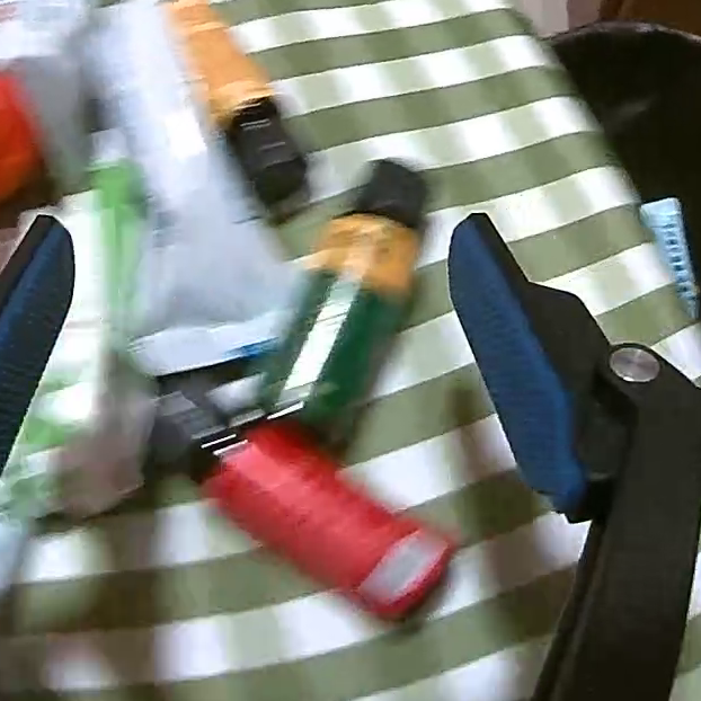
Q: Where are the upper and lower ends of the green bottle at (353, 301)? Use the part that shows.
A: (403, 165) and (298, 434)
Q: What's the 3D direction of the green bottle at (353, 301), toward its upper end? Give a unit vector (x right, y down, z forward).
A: x=0.34, y=-0.91, z=0.25
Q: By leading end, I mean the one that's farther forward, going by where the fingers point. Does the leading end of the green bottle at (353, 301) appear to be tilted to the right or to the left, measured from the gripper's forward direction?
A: Right.
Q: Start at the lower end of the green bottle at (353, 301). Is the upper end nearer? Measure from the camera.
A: No.
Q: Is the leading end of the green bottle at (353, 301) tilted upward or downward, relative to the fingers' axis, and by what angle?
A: Up by 37°.
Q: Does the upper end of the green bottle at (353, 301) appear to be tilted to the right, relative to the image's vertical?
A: Yes.
